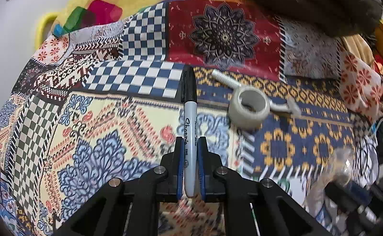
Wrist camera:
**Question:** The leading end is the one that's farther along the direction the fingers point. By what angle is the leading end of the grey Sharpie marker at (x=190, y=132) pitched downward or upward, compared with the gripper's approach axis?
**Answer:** up by 43 deg

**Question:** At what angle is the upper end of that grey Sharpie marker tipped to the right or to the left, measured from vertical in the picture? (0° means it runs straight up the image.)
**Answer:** left by 1 deg

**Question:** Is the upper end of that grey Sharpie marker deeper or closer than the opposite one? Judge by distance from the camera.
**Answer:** deeper

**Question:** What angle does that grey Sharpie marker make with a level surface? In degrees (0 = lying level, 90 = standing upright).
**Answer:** 0 deg

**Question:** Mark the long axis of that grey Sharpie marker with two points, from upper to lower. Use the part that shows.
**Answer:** (x=189, y=66) and (x=192, y=197)

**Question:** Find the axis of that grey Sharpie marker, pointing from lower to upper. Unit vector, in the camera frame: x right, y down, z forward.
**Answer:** [-0.02, -0.89, 0.46]

